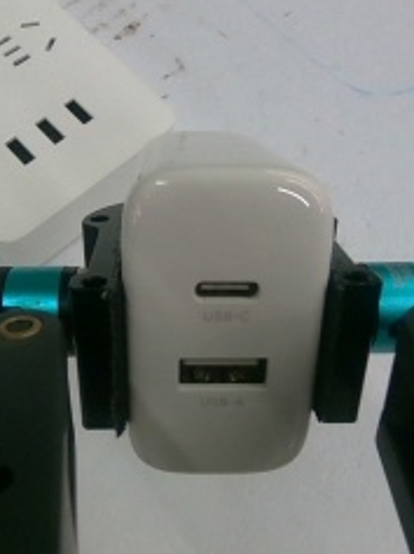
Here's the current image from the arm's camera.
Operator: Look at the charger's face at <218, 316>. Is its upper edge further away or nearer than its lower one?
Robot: nearer
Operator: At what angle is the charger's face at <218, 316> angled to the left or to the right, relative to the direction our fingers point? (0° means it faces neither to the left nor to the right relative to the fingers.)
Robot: 3° to the right
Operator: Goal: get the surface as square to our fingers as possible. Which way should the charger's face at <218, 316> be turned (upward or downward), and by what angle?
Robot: turn it 1° upward
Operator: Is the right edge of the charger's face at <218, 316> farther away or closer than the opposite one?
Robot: farther away
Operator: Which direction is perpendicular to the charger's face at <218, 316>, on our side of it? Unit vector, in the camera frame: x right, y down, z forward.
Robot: (0.13, 0.33, -0.94)
